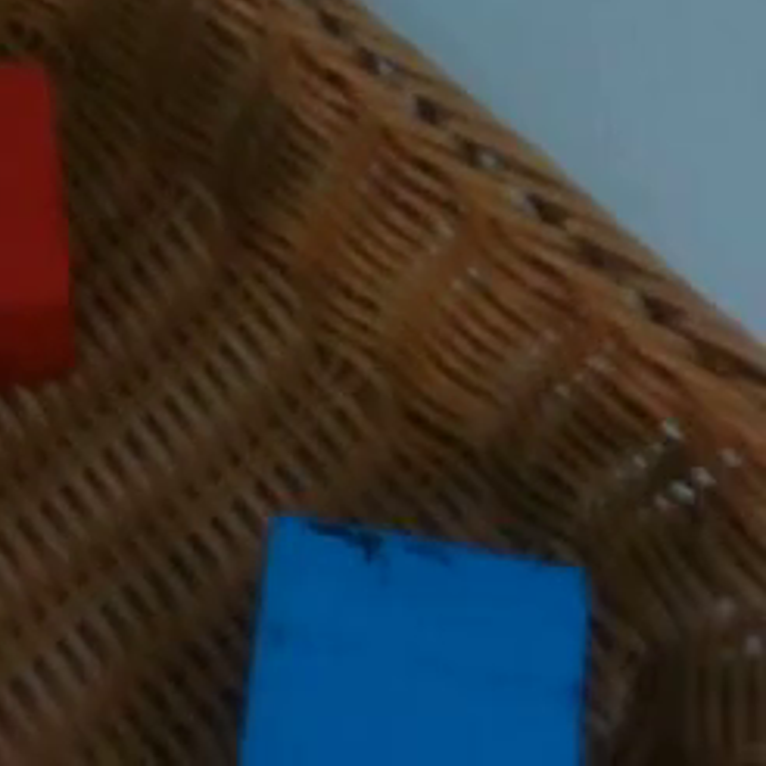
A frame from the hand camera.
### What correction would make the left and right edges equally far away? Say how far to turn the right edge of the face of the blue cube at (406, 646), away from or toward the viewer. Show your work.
Normal (right, down, forward): [0.10, -0.31, -0.95]
Result: Turn it toward the viewer by 7 degrees.

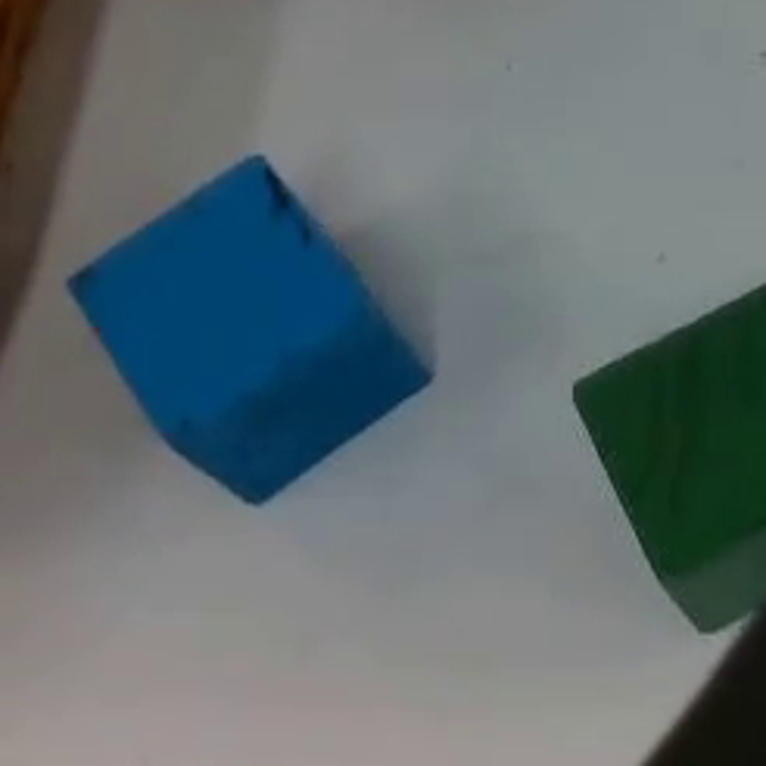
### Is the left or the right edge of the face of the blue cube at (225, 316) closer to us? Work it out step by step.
Normal (right, down, forward): [-0.32, -0.35, -0.88]
Result: Right.

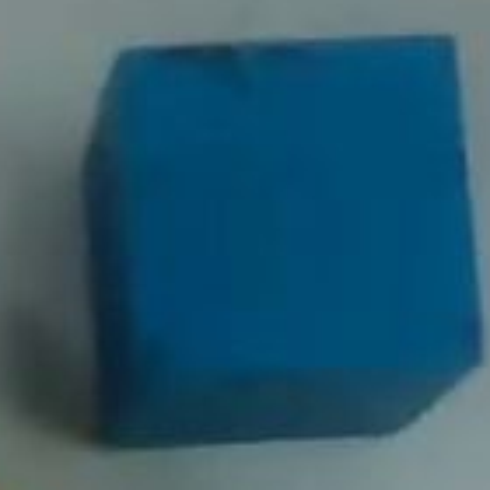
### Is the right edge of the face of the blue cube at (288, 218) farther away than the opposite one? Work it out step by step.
Normal (right, down, forward): [0.15, -0.30, -0.94]
Result: Yes.

